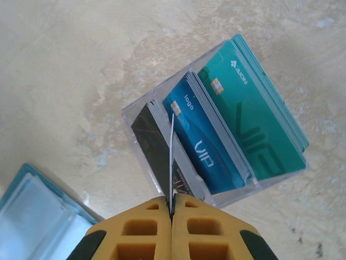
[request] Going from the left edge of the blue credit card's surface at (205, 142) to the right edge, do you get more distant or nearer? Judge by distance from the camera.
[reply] nearer
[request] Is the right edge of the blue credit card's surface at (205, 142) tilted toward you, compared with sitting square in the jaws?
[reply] yes
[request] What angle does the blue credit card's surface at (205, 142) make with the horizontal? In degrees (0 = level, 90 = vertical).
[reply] 44°
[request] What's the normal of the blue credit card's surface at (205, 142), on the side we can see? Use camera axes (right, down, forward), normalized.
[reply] [-0.72, 0.25, -0.65]
